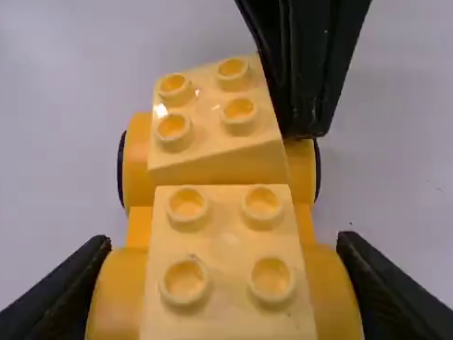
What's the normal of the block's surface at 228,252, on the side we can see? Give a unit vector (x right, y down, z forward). (-0.07, -0.62, -0.78)
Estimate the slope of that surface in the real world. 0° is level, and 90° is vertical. 5°
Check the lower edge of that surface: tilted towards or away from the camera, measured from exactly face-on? Towards
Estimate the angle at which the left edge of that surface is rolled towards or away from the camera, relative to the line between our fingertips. Away by 3°
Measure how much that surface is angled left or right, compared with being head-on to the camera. Left by 4°
